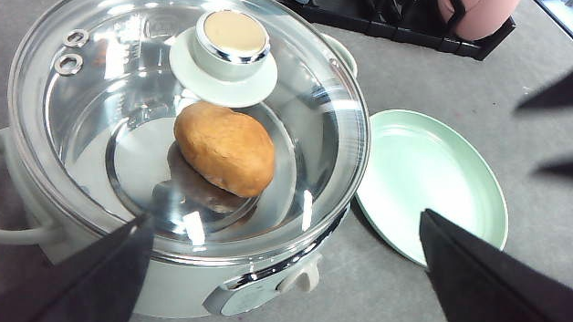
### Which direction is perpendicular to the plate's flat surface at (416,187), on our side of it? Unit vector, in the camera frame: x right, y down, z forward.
[0.33, -0.51, -0.80]

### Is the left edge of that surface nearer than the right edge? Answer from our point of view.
Yes

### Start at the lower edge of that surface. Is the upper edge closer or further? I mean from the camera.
Further

